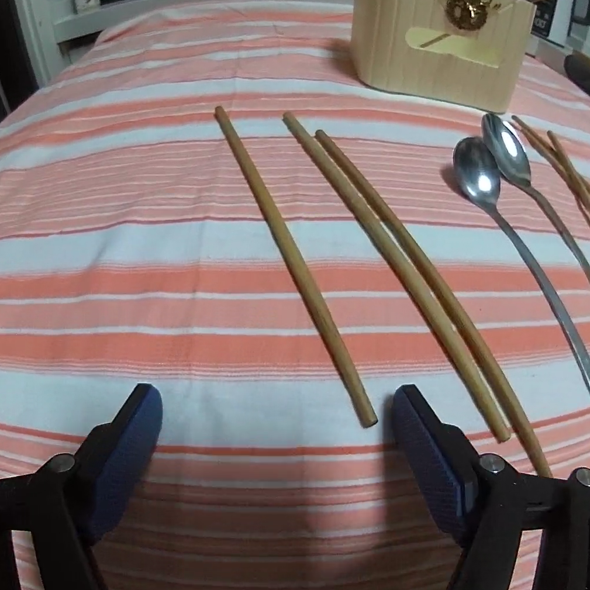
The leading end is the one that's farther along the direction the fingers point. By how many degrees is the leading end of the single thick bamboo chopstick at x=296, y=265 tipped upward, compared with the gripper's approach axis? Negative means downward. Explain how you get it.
Ends: upper x=216, y=107; lower x=371, y=426
Axis, lower to upper (right, down, forward): x=-0.34, y=-0.76, z=0.55
Fingers: x=-0.07, y=-0.27, z=0.96
Result: 38
